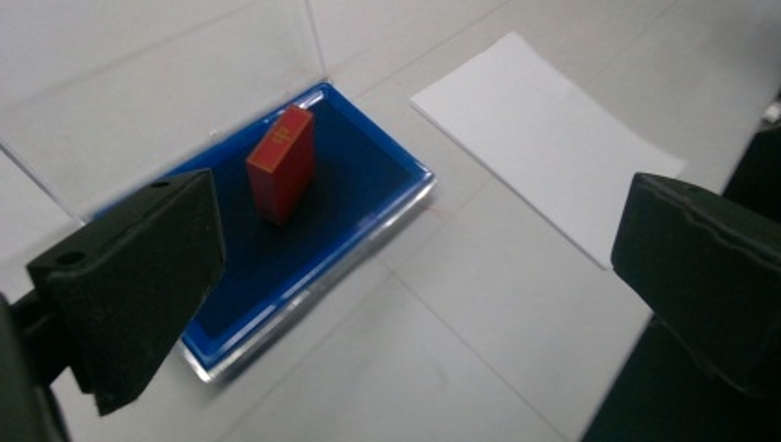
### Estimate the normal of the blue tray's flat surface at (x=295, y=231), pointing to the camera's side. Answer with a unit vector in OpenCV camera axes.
(0.15, -0.47, -0.87)

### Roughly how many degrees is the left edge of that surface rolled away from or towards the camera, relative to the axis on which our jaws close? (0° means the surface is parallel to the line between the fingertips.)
9 degrees towards

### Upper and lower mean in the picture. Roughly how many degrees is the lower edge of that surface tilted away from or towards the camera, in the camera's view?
26 degrees towards

